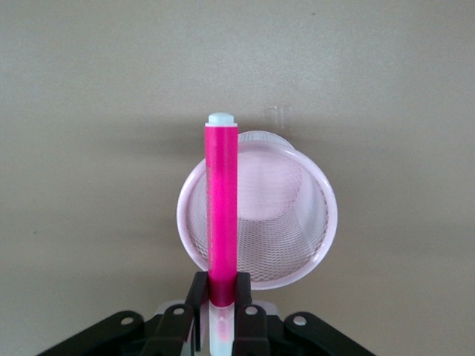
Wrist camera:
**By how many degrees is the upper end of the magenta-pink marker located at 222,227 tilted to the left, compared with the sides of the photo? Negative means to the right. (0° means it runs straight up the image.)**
0

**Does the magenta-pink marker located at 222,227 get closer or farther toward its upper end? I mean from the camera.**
Closer

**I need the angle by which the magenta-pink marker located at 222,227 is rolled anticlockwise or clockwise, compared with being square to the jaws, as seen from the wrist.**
Clockwise by 2°

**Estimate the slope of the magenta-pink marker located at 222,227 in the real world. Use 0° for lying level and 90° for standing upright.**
1°

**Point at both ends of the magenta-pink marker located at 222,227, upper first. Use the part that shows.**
222,113 and 221,355

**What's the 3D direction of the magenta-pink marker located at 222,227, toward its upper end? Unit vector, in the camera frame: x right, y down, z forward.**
(0.02, -0.97, -0.24)

